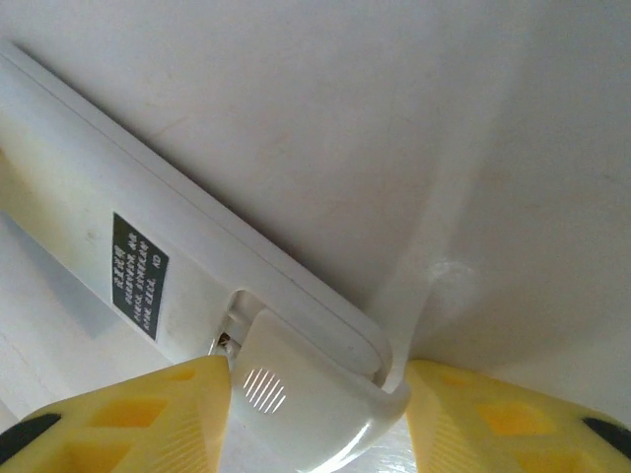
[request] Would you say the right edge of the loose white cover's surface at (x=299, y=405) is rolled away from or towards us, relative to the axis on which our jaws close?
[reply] towards us
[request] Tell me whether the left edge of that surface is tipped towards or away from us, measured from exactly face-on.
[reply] away from us
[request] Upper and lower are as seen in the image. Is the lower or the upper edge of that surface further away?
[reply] the lower edge
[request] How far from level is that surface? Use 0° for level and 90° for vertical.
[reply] 9°
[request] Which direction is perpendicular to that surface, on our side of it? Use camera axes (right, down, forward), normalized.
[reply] (-0.48, 0.34, -0.81)
